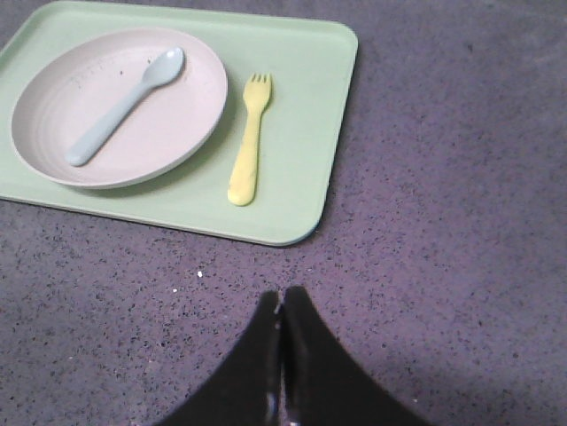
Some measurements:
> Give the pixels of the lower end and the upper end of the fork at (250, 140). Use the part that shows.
(239, 205) and (260, 72)
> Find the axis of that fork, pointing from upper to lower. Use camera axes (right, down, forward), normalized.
(-0.08, 0.85, -0.52)
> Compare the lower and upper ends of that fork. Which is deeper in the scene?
Upper.
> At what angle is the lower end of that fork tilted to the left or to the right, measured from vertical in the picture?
Left by 9°.
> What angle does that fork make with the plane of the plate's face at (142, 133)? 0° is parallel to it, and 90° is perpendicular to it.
1°.
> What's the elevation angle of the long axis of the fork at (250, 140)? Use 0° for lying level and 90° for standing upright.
0°.
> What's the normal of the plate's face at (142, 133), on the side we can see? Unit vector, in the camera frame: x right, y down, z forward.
(-0.07, -0.54, -0.84)
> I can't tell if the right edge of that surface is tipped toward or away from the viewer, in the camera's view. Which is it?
Toward.
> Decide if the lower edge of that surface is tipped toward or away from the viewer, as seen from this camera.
Toward.
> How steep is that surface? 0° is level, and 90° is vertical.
1°.
